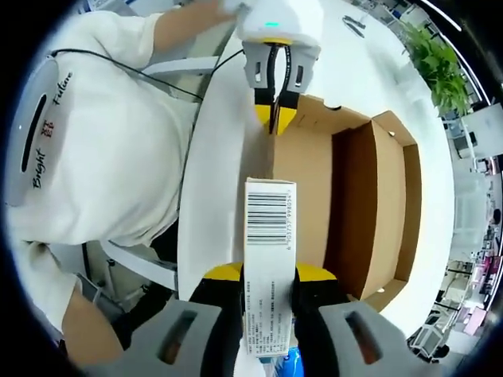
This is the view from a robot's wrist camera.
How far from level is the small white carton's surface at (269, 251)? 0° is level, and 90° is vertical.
6 degrees

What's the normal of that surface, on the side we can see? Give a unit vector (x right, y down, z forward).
(0.04, -0.18, -0.98)

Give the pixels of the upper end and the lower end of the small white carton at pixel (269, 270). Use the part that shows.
(270, 178) and (267, 359)

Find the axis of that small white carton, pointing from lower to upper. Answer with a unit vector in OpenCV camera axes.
(0.02, -0.98, 0.19)

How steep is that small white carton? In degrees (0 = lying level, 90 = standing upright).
5 degrees

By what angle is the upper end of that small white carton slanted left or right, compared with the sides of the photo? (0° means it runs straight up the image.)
1 degree right

